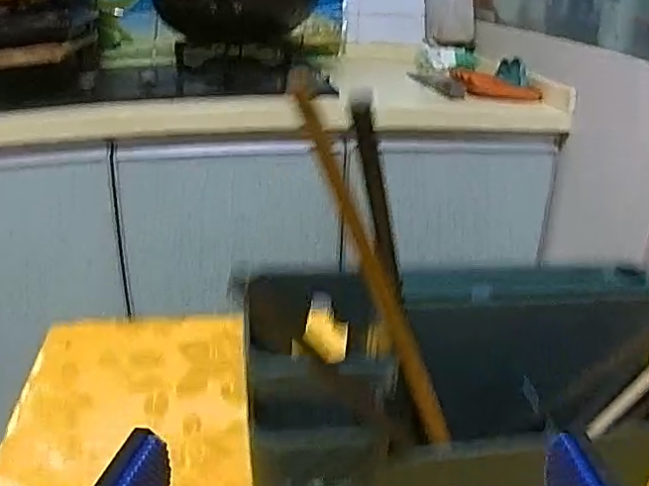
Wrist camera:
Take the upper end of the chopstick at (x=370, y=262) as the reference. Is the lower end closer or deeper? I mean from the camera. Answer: deeper
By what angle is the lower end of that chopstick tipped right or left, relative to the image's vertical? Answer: 23° right
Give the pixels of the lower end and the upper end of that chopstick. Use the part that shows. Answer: (x=445, y=444) and (x=294, y=82)
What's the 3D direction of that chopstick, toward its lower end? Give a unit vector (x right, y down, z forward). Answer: x=0.37, y=0.81, z=0.45
